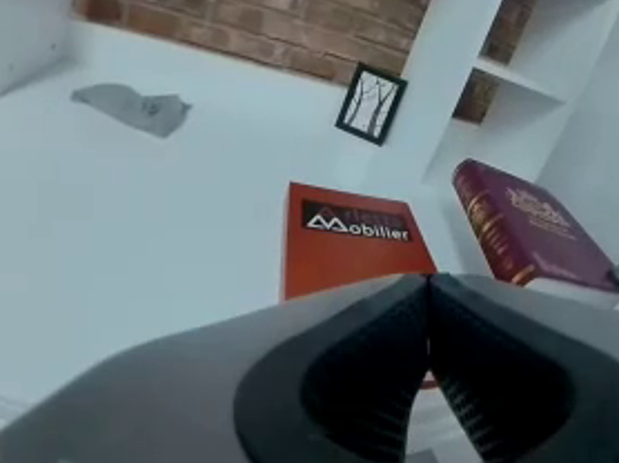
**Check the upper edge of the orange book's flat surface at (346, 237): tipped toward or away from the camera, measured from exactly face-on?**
Away from the camera.

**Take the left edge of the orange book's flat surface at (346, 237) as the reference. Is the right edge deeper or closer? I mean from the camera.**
Deeper.

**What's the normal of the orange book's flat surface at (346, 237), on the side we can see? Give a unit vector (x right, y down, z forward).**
(0.23, -0.72, -0.65)

